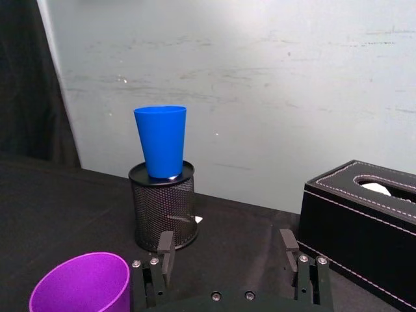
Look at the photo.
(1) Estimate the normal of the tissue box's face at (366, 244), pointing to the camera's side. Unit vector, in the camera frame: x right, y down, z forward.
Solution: (-0.78, 0.26, -0.57)
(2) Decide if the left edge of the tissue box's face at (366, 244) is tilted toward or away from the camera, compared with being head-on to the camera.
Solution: away
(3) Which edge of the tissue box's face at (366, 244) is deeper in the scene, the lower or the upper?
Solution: lower
